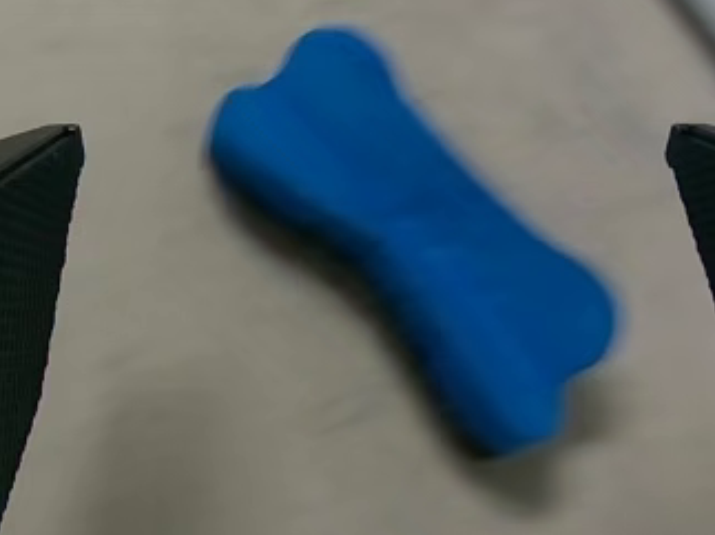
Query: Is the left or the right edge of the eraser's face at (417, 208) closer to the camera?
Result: the left edge
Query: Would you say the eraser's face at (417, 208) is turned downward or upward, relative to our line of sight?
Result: upward
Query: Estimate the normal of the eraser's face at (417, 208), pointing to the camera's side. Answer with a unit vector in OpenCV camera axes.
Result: x=0.23, y=-0.35, z=-0.91
